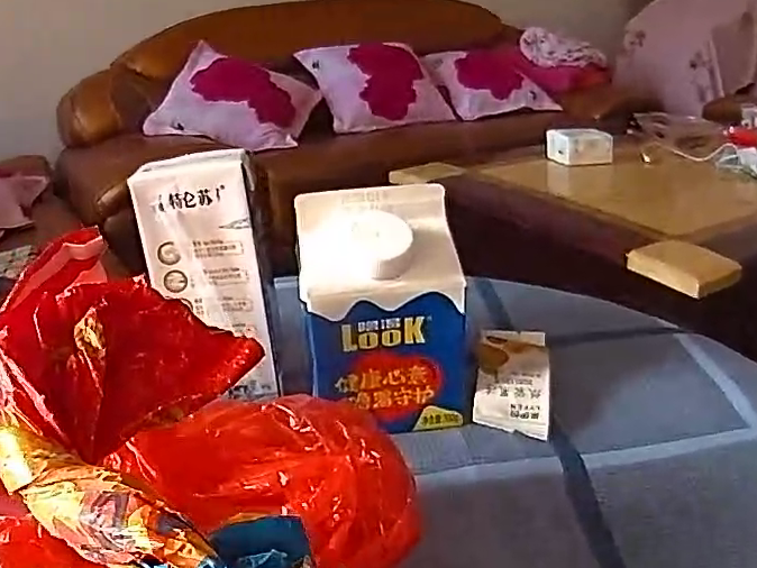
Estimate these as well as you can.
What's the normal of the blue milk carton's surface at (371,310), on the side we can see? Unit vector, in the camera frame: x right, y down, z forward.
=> (0.16, 0.36, -0.92)
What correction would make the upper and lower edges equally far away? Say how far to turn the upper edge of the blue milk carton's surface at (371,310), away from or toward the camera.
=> Turn it away from the camera by 23°
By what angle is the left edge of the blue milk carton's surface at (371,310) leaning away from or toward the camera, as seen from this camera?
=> Toward by 9°
